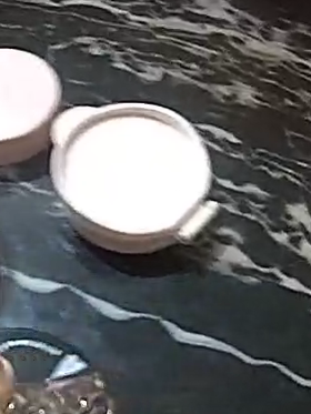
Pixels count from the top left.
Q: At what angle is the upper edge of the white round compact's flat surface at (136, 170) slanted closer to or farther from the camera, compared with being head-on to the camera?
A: Farther by 36°
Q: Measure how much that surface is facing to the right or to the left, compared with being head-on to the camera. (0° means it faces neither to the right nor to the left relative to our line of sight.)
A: Right by 1°
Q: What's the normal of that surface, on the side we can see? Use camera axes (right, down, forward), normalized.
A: [0.05, -0.55, -0.84]
